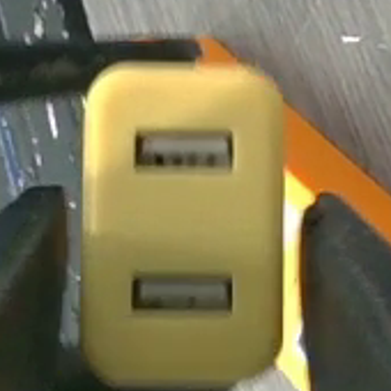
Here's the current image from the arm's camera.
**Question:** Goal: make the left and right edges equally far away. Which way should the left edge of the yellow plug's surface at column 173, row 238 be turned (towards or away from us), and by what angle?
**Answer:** Turn it towards us by 2 degrees

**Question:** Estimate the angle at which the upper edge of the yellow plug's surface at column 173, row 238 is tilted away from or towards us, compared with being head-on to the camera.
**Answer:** Towards by 3 degrees

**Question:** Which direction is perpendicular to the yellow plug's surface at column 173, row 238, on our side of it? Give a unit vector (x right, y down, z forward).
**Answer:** [-0.01, 0.02, -1.00]

